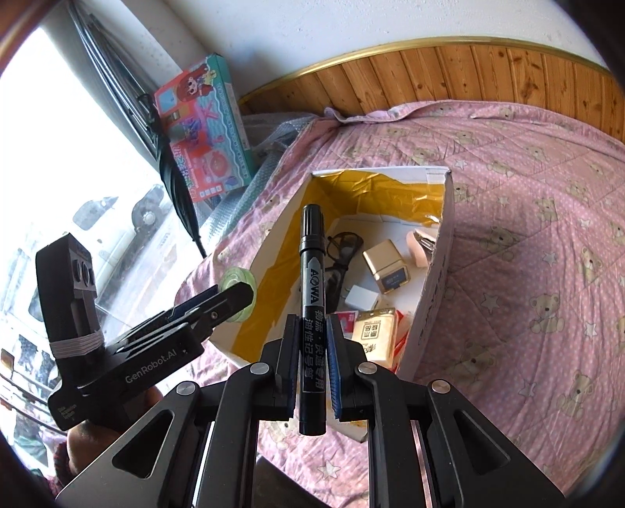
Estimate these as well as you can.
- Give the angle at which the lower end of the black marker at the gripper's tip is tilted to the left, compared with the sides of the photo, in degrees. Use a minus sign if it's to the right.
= 0
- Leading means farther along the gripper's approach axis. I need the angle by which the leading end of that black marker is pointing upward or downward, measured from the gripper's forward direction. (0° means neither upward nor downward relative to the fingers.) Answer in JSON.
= {"direction": "up", "degrees": 41}
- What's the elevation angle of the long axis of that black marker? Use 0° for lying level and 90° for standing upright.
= 2°
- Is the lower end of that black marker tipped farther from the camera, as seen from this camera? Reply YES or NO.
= NO
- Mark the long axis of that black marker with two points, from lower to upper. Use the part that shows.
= (312, 435) and (313, 204)
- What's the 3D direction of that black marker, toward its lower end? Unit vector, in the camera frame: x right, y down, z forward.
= (0.00, 0.82, -0.57)
